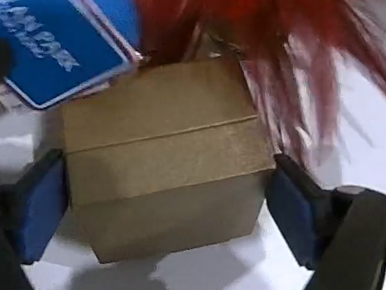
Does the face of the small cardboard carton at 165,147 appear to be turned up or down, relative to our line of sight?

up

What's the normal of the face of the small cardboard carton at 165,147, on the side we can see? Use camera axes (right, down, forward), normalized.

(0.01, -0.41, -0.91)

